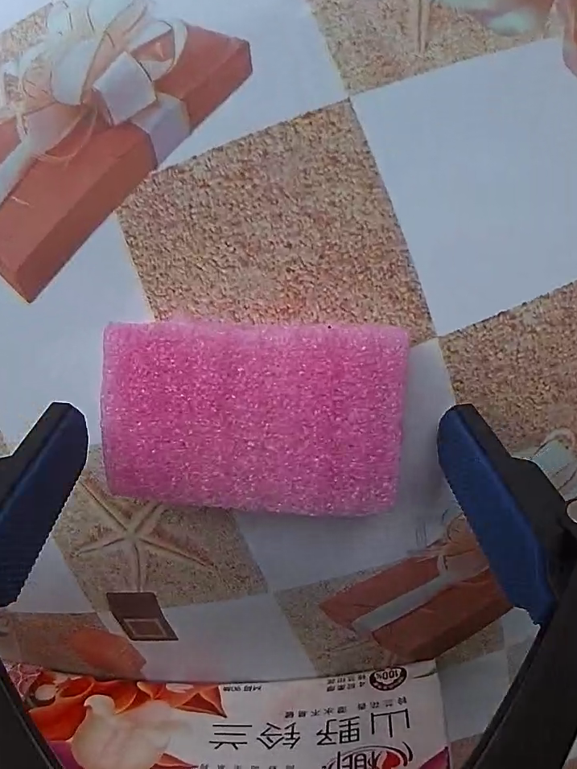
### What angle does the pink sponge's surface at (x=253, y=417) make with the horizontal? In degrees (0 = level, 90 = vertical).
6 degrees

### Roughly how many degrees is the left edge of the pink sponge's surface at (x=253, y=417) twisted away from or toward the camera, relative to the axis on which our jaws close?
away from the camera by 8 degrees

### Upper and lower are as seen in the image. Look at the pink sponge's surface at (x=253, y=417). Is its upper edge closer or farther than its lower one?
closer

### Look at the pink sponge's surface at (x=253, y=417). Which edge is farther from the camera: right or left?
the left edge

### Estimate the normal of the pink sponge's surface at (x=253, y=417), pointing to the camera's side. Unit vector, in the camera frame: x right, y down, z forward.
x=-0.08, y=0.21, z=-0.97

